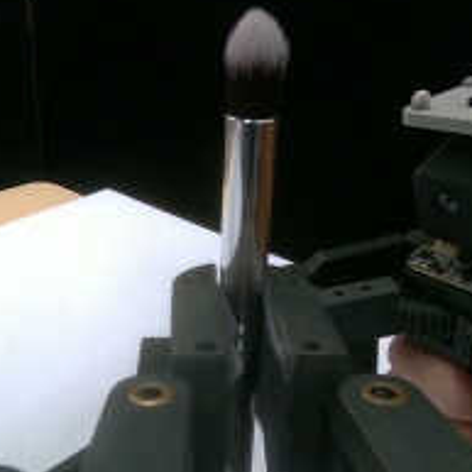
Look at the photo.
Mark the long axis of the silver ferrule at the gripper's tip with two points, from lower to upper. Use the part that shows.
x=238, y=336 and x=253, y=117
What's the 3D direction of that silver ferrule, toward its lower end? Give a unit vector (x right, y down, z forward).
x=-0.05, y=0.95, z=0.31
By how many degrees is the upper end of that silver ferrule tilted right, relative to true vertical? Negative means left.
-9
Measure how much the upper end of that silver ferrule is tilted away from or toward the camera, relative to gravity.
Away from the camera by 4 degrees.
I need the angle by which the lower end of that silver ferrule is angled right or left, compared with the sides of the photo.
Left by 4 degrees.
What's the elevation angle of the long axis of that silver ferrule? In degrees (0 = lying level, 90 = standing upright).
80 degrees.
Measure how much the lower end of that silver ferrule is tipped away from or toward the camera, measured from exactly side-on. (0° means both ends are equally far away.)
Away from the camera by 18 degrees.
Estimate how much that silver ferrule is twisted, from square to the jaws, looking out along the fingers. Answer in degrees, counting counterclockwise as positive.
-1
